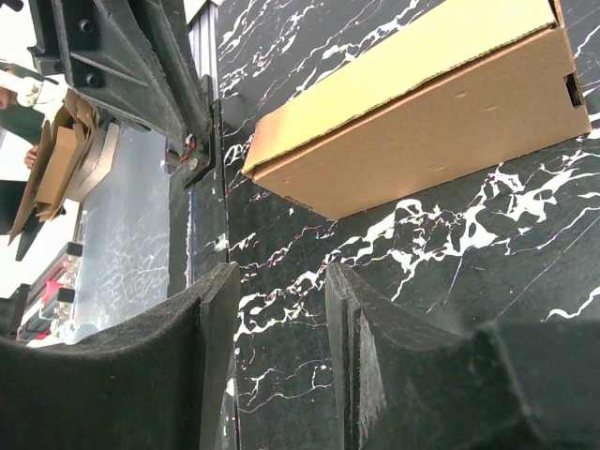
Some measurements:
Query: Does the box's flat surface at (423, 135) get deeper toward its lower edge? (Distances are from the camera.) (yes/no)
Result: yes
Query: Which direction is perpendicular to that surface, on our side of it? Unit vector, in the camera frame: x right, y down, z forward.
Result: x=0.00, y=0.91, z=-0.40
